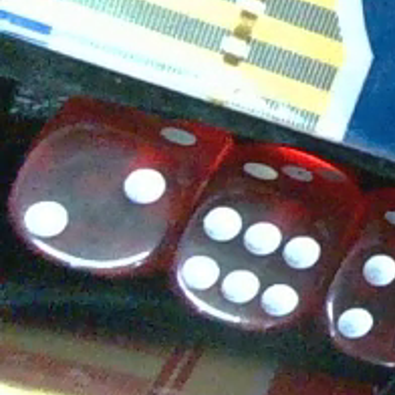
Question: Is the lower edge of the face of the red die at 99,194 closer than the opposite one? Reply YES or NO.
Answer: NO

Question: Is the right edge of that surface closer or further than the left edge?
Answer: closer

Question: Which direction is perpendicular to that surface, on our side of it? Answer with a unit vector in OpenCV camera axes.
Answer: [-0.31, 0.29, -0.91]

